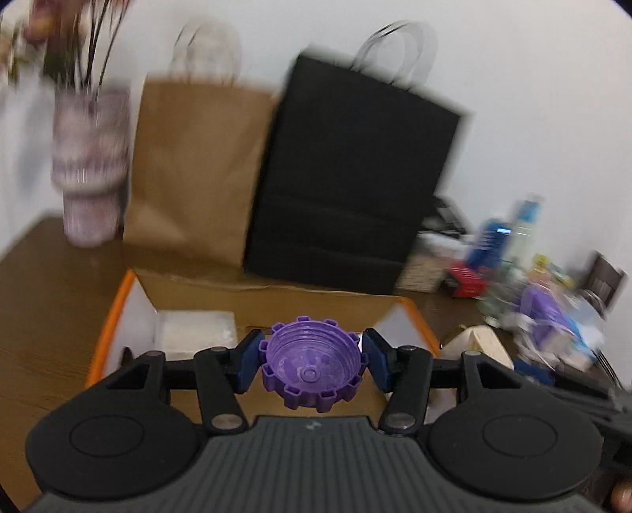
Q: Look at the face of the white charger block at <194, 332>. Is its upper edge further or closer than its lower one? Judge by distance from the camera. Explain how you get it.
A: Normal (right, down, forward): [0.27, -0.75, -0.61]
Result: further
